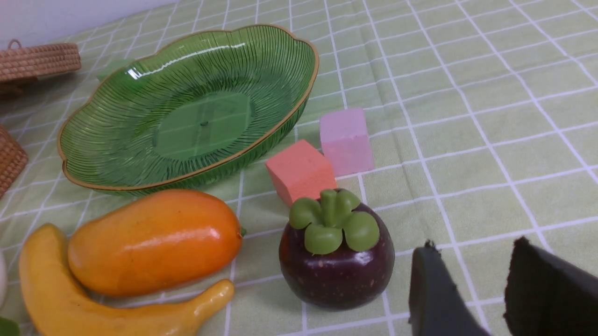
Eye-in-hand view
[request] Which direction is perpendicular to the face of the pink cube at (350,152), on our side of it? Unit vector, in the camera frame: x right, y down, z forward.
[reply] [0.02, 0.66, -0.75]
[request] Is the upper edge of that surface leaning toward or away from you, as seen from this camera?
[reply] toward
